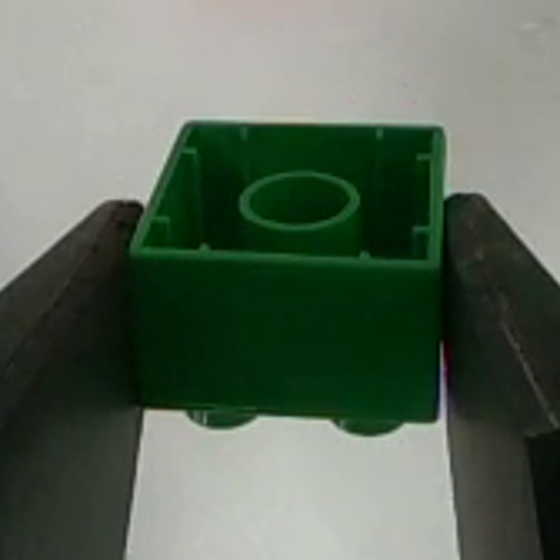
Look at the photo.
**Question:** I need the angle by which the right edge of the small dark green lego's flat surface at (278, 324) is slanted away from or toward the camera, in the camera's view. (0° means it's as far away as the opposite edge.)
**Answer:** 11° toward the camera.

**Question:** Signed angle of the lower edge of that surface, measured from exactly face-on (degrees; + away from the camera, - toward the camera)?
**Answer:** 35

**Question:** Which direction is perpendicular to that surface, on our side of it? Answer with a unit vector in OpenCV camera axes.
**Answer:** (-0.16, 0.55, -0.82)

